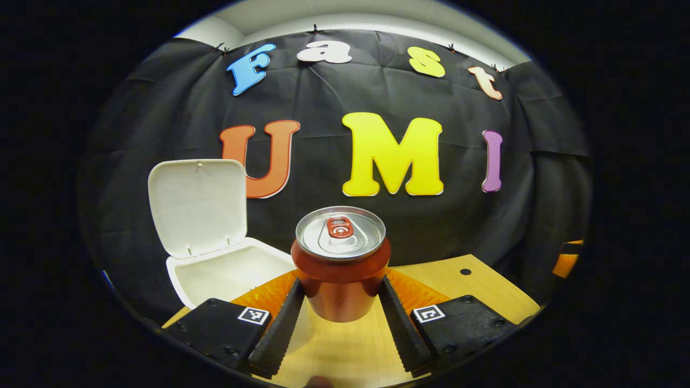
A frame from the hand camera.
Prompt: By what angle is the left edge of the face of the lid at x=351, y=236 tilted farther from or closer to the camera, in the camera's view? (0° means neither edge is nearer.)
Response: Closer by 2 degrees

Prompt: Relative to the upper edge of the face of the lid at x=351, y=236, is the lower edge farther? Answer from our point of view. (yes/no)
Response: No

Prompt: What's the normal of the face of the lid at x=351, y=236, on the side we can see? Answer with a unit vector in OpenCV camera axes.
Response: x=0.01, y=-0.87, z=-0.49

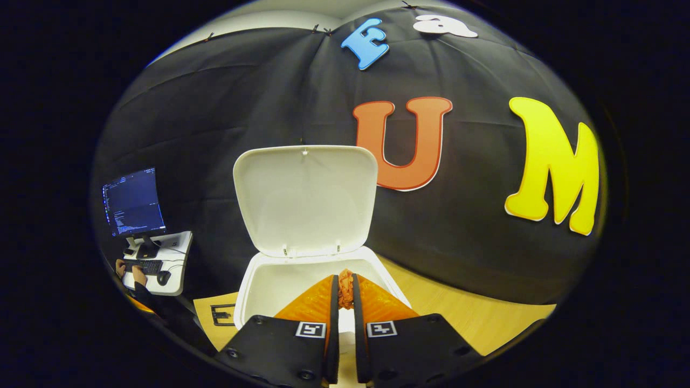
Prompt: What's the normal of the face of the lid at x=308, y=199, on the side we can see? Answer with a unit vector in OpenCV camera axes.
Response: x=0.24, y=0.41, z=-0.88

